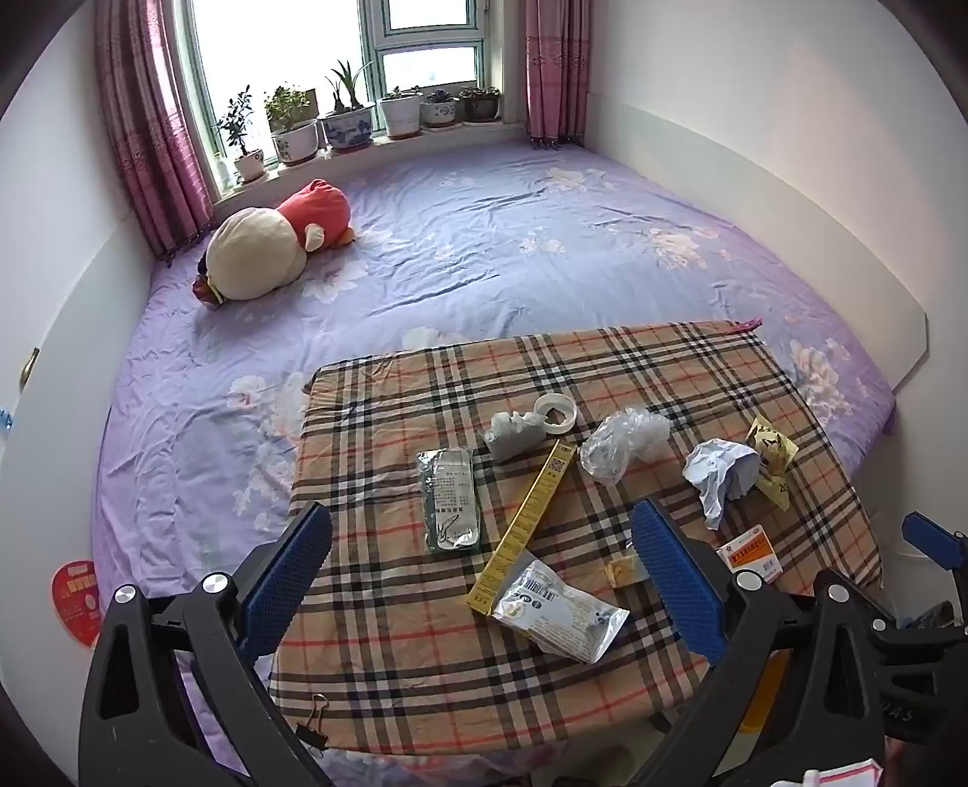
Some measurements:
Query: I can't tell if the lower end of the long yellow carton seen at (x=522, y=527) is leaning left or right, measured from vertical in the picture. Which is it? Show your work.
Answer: Ends: lower (x=472, y=609); upper (x=568, y=442)
Result: left
